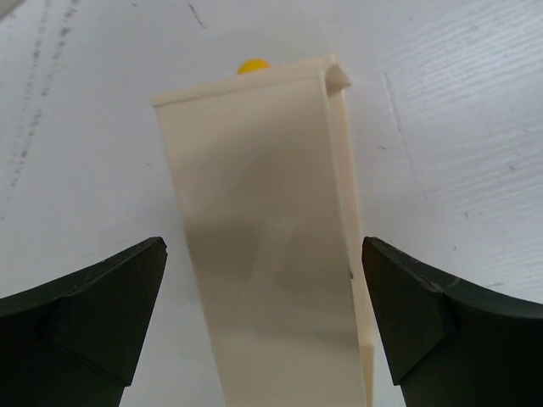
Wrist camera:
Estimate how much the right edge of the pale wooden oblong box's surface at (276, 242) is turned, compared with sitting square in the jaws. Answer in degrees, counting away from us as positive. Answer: -15
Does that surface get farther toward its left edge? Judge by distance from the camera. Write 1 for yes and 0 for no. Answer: 1
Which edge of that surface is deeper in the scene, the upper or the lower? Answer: The lower edge
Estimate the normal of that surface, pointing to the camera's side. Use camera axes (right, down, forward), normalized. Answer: [-0.26, 0.26, -0.93]
